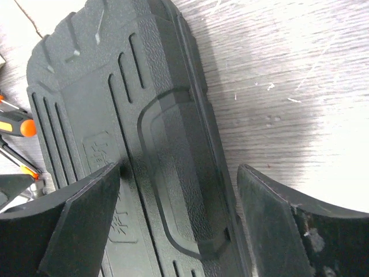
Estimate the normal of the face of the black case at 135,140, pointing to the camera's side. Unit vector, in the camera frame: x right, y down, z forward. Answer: [-0.46, 0.15, -0.87]
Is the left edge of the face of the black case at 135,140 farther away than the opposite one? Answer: Yes
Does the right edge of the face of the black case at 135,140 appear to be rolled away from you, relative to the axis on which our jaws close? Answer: No
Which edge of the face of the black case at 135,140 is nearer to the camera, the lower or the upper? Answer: Upper
